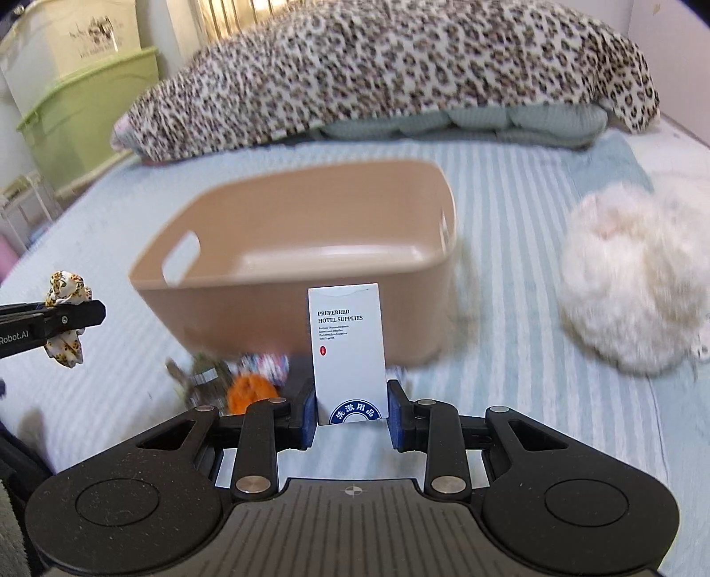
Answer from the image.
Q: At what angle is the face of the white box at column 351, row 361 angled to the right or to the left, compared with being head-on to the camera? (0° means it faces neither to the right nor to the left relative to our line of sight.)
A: 0 deg
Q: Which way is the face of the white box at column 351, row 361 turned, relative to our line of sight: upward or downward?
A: Up
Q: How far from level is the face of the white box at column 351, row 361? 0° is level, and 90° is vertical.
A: 22 deg
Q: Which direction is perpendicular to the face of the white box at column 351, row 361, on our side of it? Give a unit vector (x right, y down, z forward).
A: [0.01, -0.41, -0.91]
